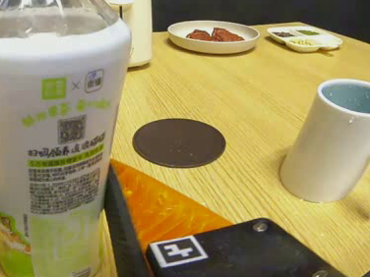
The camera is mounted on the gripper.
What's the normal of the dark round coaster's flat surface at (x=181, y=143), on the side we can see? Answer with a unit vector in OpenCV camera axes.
[0.11, -0.80, -0.60]
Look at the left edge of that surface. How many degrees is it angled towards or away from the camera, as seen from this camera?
10 degrees towards
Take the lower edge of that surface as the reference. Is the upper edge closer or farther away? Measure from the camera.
Farther away
